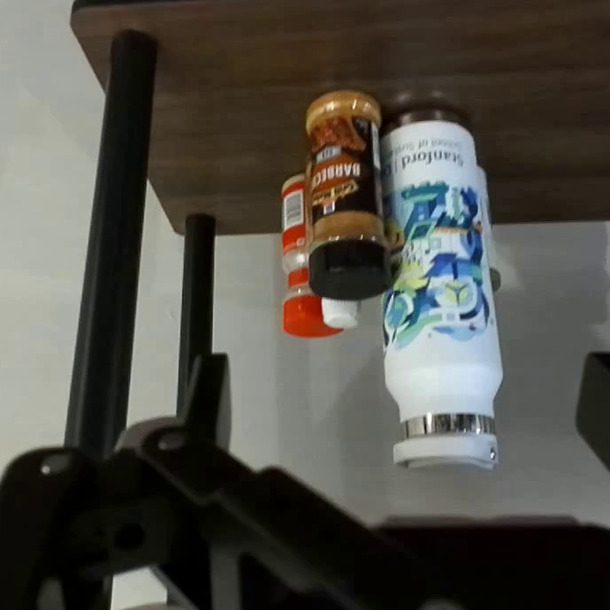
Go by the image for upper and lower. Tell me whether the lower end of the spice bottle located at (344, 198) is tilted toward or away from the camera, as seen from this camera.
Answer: Toward.
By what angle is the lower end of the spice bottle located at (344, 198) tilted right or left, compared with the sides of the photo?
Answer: 4 degrees right.
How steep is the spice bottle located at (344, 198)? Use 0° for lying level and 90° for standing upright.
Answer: 88 degrees.
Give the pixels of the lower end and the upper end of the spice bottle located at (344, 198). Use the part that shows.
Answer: (351, 300) and (337, 91)
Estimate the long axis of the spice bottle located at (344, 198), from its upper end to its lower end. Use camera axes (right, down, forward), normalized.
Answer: x=0.04, y=0.94, z=-0.35
